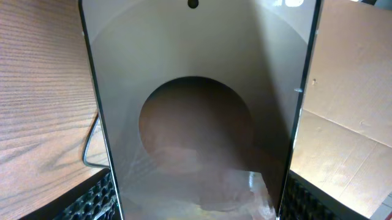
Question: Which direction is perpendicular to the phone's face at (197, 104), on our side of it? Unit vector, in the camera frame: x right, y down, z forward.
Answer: (-0.09, 0.38, -0.92)

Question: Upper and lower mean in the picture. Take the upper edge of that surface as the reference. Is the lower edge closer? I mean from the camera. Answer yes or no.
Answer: No.

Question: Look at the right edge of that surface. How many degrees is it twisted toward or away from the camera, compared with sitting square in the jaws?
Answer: 4 degrees toward the camera.

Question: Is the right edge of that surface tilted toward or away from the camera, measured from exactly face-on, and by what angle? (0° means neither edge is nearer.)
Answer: 5 degrees toward the camera.

